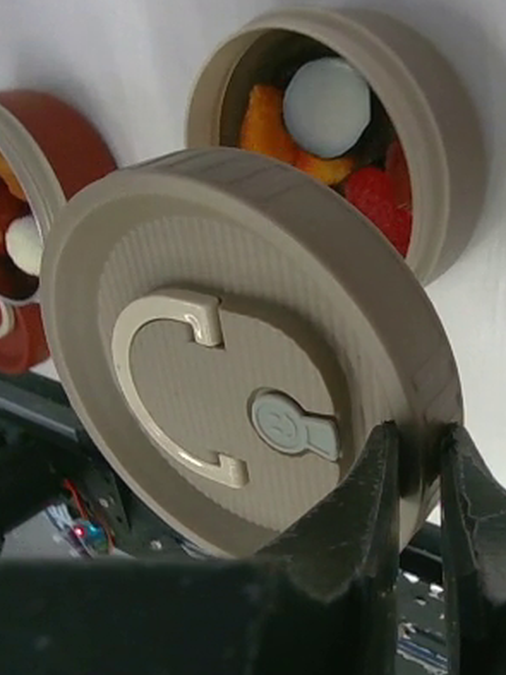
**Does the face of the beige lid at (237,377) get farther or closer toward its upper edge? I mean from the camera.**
closer

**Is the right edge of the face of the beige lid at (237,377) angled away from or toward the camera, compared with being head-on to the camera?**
toward the camera

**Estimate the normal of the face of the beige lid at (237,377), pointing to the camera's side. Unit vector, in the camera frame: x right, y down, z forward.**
(-0.64, 0.45, -0.63)

